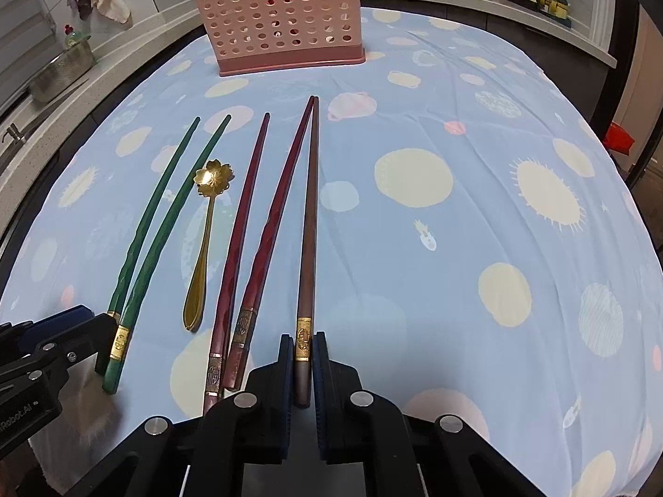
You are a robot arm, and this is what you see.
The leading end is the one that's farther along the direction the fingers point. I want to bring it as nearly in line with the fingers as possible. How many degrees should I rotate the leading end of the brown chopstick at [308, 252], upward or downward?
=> Turn it downward by 47 degrees.
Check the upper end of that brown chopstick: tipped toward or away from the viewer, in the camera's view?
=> Away from the viewer.
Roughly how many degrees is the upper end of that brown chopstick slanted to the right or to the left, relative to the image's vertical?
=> To the right by 3 degrees.
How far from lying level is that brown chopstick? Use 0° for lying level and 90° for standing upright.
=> 1 degree.
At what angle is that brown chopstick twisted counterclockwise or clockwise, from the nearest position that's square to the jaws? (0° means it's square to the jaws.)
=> Clockwise by 4 degrees.
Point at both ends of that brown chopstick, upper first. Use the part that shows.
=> [316, 97] and [299, 408]
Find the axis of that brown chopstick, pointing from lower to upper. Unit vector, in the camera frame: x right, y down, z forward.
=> x=0.01, y=-0.84, z=0.55
